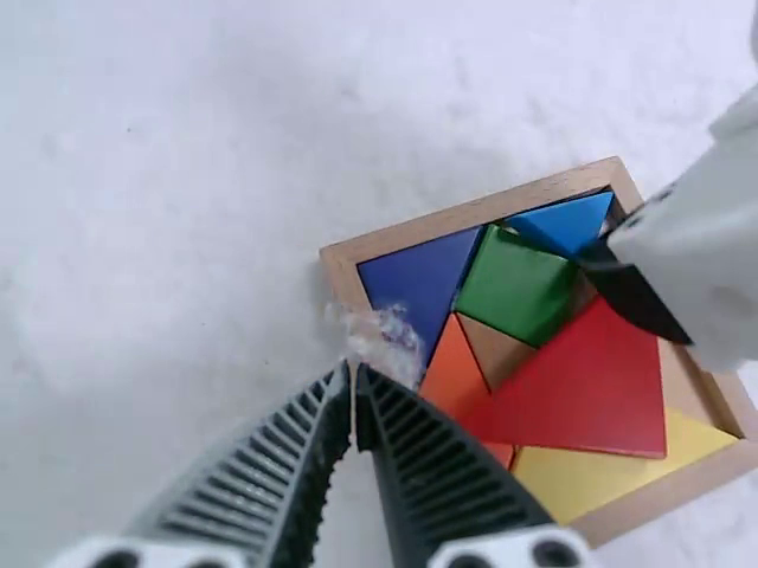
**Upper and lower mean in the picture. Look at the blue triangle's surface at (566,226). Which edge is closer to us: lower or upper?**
lower

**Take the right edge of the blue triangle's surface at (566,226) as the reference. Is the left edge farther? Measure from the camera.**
no

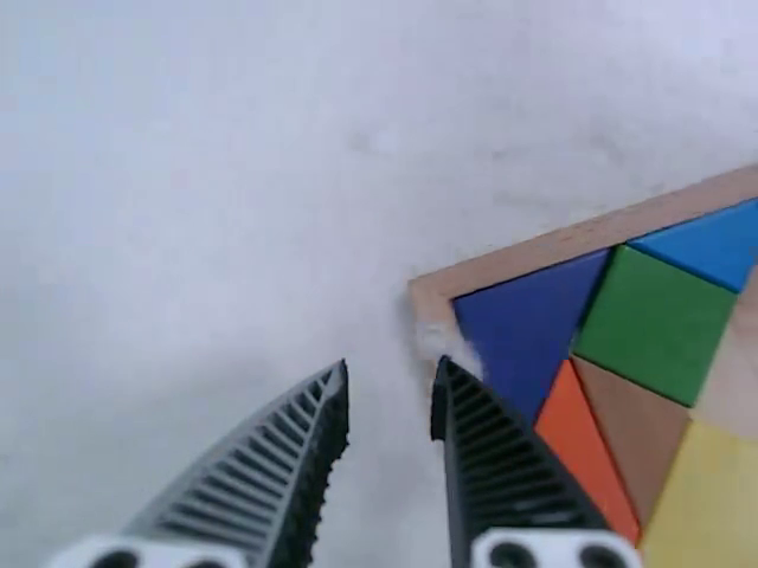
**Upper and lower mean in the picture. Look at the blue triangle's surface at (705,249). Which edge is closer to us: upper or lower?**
lower

